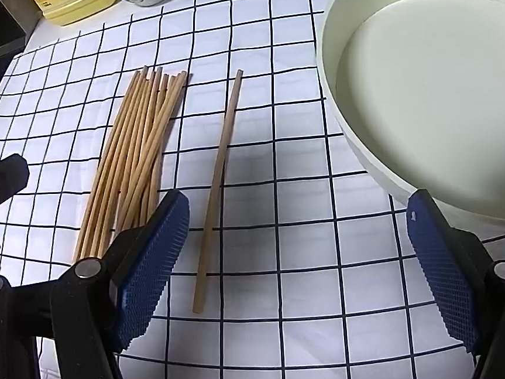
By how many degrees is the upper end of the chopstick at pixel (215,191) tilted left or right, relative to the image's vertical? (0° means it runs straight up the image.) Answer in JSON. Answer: {"direction": "right", "degrees": 10}
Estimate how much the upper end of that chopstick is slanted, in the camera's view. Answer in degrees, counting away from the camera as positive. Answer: 20
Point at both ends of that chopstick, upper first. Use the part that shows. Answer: (239,69) and (195,313)
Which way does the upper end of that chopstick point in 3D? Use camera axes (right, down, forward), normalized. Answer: (0.14, -0.94, 0.33)
